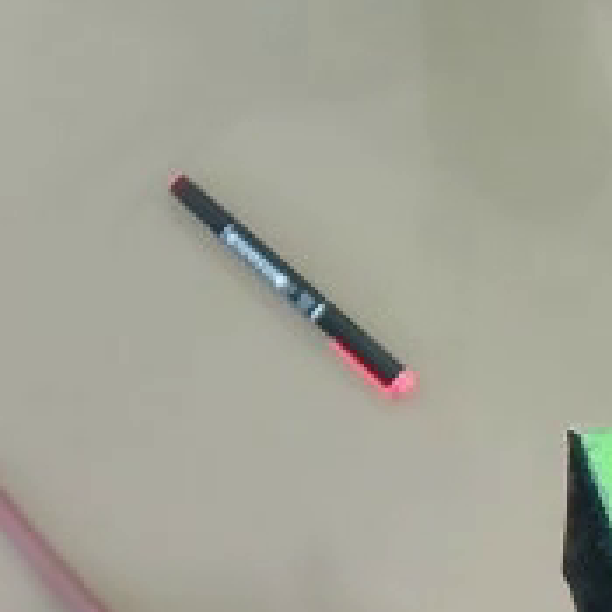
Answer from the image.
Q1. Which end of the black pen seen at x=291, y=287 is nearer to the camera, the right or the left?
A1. Right

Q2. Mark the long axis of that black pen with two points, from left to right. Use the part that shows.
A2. x=173, y=179 and x=409, y=394

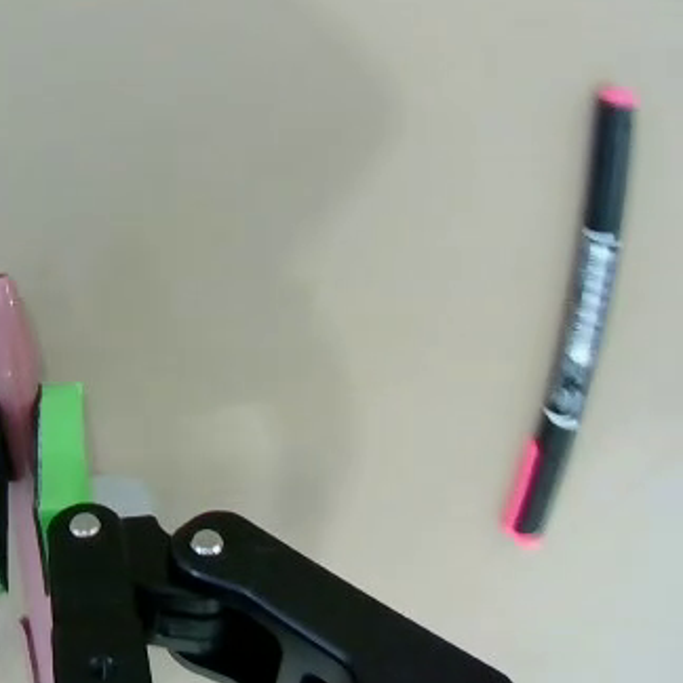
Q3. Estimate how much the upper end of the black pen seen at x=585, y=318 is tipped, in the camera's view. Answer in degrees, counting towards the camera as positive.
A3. 28

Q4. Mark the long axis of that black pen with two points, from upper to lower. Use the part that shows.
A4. x=620, y=89 and x=518, y=539

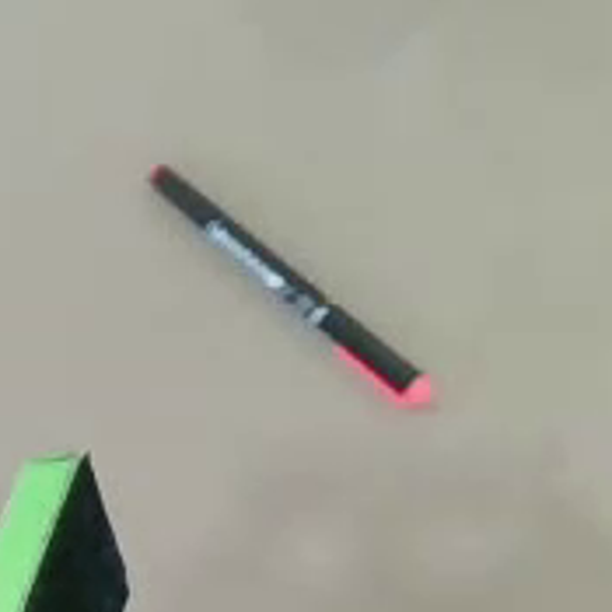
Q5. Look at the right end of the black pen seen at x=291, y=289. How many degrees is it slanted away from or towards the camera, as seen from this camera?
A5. Towards by 12 deg

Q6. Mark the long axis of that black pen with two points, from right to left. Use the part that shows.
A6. x=431, y=404 and x=153, y=170

